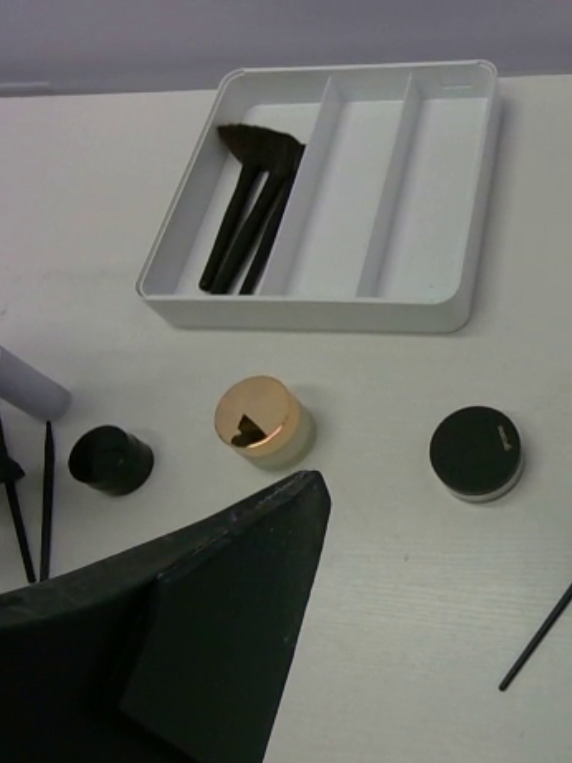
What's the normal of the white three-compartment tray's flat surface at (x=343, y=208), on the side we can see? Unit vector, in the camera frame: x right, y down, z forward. (-0.38, -0.46, -0.80)
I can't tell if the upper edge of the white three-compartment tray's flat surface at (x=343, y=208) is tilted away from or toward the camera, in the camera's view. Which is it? away from the camera
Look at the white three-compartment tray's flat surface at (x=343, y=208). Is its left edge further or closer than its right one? further
